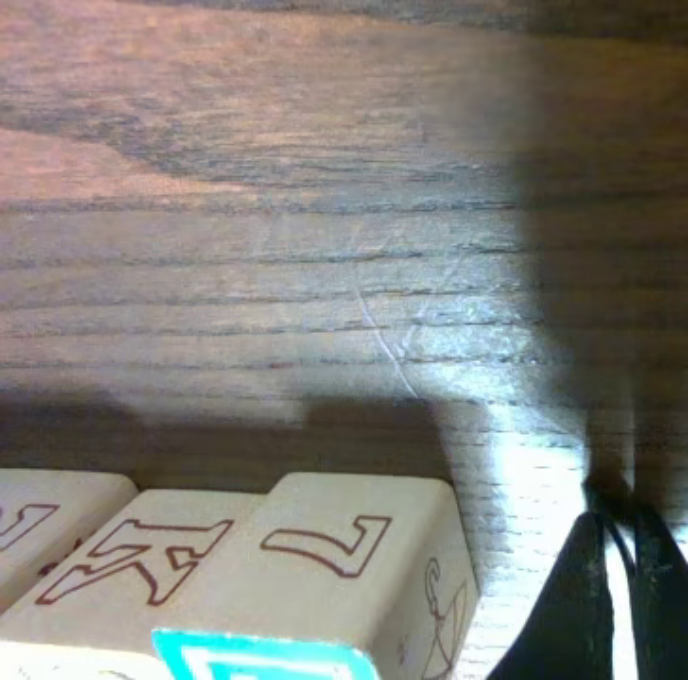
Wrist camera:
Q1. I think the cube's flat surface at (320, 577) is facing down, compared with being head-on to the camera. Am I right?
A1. nope

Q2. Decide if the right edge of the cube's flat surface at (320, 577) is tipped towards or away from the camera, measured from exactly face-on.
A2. towards

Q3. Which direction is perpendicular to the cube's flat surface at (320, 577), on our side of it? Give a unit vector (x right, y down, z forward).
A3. x=-0.21, y=-0.88, z=-0.43

